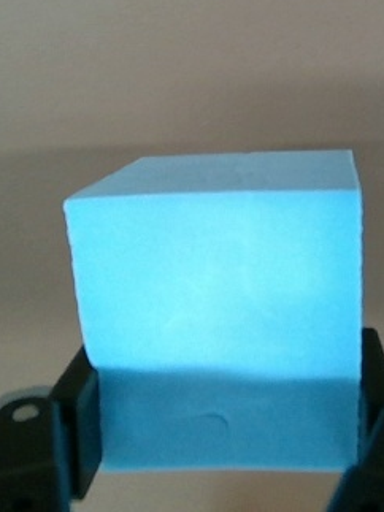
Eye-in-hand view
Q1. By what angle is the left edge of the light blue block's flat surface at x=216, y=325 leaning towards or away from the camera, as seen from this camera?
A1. 11 deg away

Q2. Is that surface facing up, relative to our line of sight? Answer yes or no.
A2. no

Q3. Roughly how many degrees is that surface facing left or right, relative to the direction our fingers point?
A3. 5 deg left

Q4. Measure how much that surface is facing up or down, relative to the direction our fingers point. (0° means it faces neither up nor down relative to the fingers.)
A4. 2 deg down

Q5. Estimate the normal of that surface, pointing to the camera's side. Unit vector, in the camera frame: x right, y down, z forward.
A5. x=-0.21, y=0.35, z=-0.92

